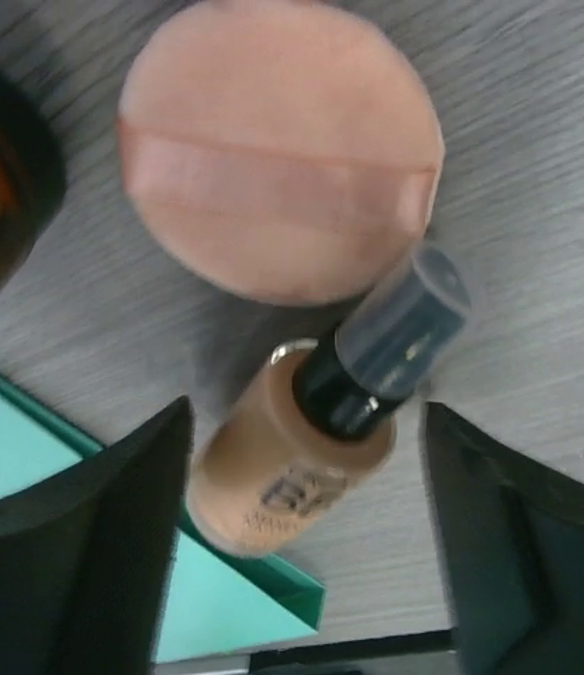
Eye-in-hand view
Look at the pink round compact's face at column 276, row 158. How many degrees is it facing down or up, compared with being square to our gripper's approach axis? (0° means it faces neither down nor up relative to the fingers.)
10 degrees up
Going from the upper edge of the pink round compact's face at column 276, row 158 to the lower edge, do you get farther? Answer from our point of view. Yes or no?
yes
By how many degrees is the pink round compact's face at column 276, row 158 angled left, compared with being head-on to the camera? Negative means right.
9
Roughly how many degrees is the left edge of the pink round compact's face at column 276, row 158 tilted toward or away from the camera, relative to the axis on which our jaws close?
5 degrees away
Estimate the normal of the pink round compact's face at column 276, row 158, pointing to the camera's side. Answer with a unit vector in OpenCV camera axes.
x=-0.12, y=0.65, z=-0.75
